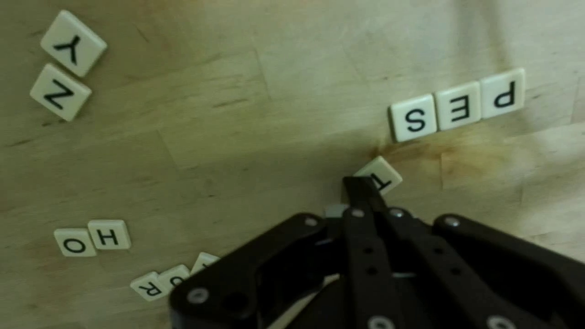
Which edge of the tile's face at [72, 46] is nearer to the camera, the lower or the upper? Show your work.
Normal (right, down, forward): (0.03, 0.47, -0.88)
Result: The upper edge.

